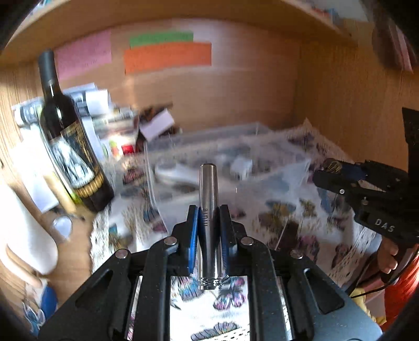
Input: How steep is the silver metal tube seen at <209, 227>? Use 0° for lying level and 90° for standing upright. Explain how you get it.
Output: Ends: lower <210, 289>; upper <209, 163>
Axis, upper to lower (right, down, forward): (0.01, 0.82, -0.57)
Up: (0.01, -0.77, -0.64)
Result: 16°
